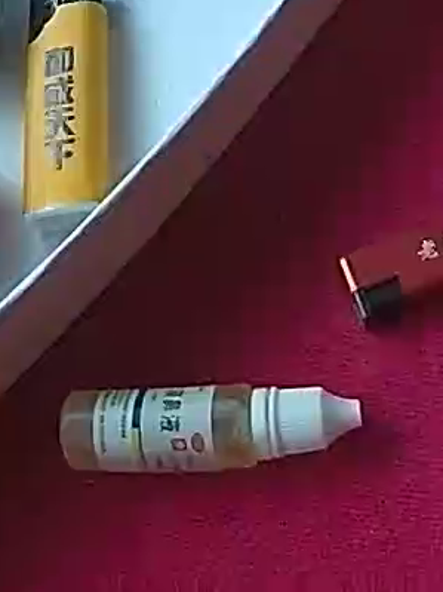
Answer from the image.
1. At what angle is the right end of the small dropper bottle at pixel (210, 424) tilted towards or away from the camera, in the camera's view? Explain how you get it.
Ends: right (362, 415); left (58, 420)
Axis, left to right (right, down, forward): (0.99, -0.03, -0.11)
Result: 7 degrees towards the camera
